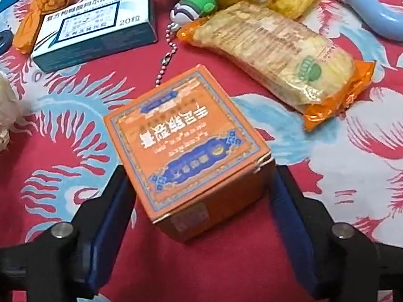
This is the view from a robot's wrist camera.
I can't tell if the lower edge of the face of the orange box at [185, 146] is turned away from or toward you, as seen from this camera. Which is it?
Toward
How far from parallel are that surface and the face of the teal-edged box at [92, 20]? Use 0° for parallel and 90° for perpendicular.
1°
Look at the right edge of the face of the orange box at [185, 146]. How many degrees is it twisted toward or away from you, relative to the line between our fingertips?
Toward by 10°
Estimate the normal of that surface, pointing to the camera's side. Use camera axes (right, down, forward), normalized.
x=-0.17, y=-0.41, z=-0.90
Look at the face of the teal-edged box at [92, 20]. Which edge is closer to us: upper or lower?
Lower
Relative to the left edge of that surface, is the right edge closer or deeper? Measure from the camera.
Closer
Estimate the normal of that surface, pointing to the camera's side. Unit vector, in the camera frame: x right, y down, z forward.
x=-0.19, y=-0.41, z=-0.89
